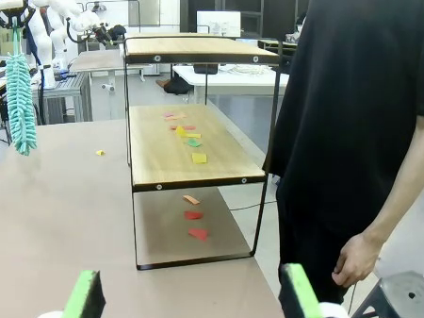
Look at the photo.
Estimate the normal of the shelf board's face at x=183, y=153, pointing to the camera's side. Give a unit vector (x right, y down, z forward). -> [0.01, -0.90, -0.44]
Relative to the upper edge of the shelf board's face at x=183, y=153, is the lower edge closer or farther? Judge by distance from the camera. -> closer
